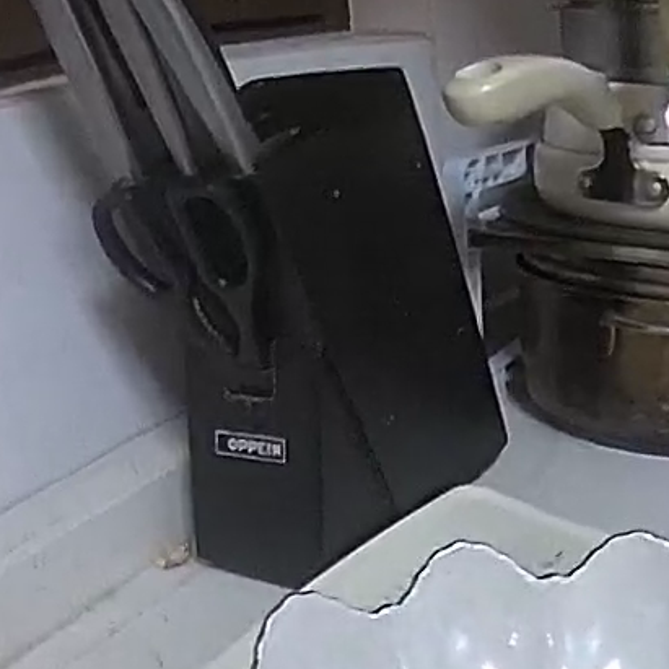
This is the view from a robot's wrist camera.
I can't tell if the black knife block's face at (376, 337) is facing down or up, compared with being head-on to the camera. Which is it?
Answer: Down
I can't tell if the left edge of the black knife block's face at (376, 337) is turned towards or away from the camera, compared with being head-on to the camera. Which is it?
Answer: Towards the camera
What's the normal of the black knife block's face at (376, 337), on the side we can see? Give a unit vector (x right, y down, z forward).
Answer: [0.77, 0.10, -0.63]
